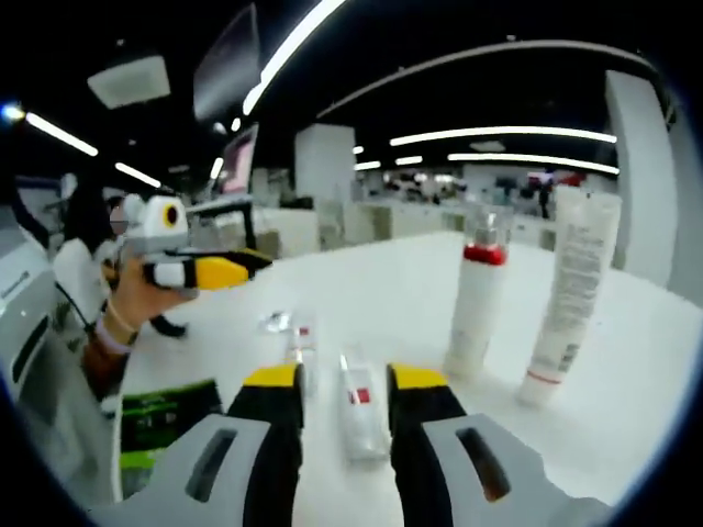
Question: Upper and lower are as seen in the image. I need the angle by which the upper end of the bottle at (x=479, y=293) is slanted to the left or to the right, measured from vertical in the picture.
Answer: 10° to the right

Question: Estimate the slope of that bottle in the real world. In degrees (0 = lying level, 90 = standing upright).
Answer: 86°

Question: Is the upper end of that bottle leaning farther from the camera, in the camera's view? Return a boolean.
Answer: false

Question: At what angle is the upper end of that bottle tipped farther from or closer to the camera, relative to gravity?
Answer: 4° farther from the camera

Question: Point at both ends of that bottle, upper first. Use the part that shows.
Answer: (x=488, y=205) and (x=458, y=378)

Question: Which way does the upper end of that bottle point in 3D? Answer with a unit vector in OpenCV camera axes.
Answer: [0.00, -0.97, -0.24]

